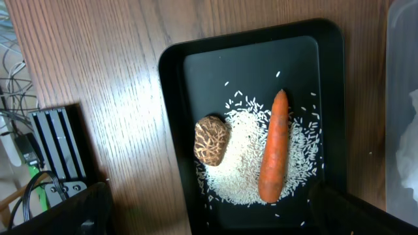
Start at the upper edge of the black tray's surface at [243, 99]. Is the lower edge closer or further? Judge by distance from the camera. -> further
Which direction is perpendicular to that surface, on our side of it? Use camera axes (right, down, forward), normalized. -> (-0.14, 0.23, -0.96)
